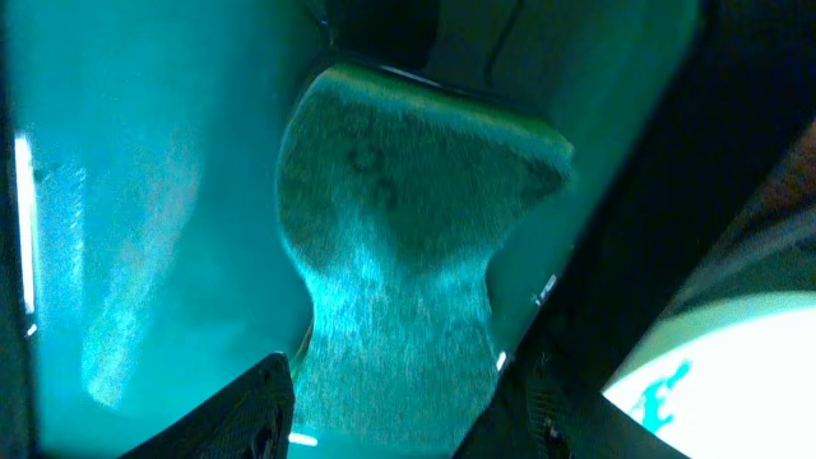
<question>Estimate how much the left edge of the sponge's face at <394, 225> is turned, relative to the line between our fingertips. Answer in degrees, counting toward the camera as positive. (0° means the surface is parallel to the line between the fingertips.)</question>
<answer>1</answer>
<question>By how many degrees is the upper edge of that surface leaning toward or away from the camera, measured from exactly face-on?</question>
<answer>31 deg toward</answer>
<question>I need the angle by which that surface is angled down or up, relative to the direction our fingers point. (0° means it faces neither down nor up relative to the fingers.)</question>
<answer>5 deg down</answer>
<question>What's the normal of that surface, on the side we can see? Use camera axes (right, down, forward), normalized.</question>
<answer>[0.01, 0.52, -0.85]</answer>
